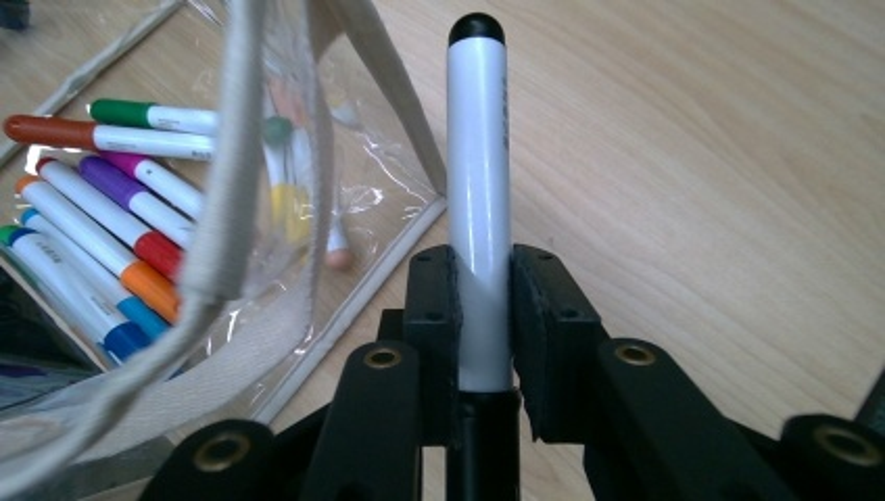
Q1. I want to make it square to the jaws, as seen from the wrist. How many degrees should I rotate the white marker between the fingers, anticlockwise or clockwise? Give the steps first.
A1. Ends: upper (x=480, y=14); lower (x=484, y=391)
Axis, lower to upper (right, down, forward): x=0.00, y=-0.99, z=0.15
Fingers: x=-0.01, y=-0.31, z=0.95
Result: 0°.

